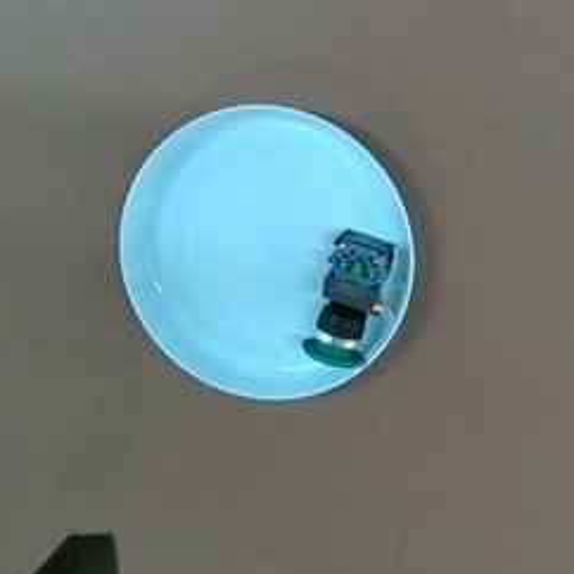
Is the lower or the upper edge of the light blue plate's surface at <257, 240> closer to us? the upper edge
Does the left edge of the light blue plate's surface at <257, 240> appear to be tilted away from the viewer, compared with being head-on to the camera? yes
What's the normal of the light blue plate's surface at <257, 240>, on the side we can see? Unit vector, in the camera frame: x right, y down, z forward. (-0.26, 0.26, -0.93)
